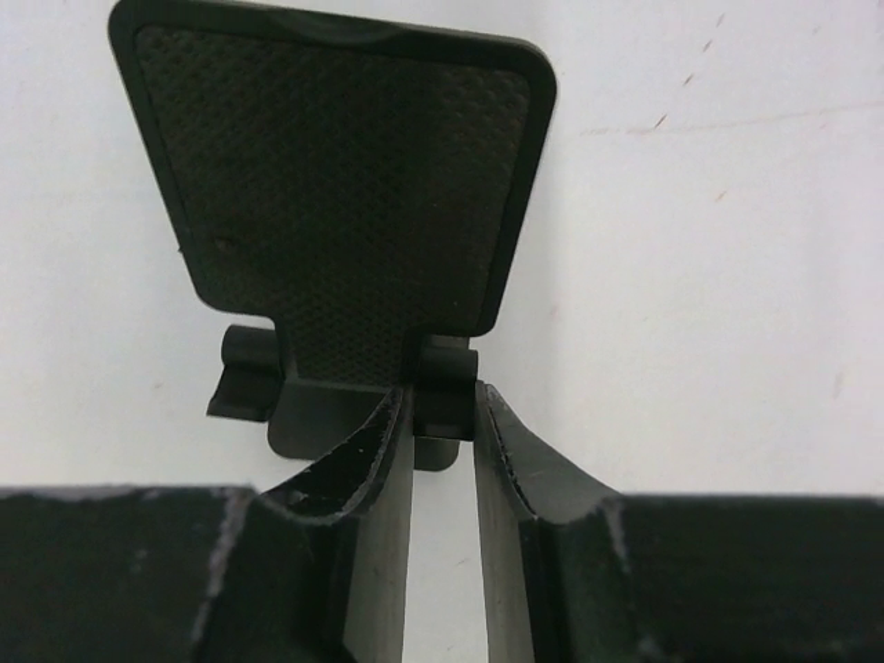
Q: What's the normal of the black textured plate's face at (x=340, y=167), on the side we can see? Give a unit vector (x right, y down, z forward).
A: x=-0.05, y=0.77, z=-0.64
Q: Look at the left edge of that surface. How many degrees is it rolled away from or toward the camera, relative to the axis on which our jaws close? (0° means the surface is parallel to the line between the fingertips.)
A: 2° away.
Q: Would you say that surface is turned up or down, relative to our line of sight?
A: Down.
